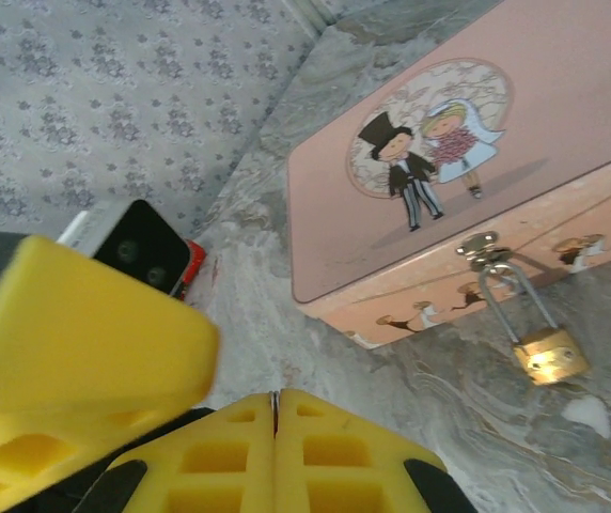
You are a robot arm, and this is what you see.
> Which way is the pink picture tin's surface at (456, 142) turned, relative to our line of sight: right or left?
Left.
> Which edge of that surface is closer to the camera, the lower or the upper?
The lower edge.
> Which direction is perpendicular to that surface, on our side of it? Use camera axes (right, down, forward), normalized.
(-0.61, -0.48, -0.64)
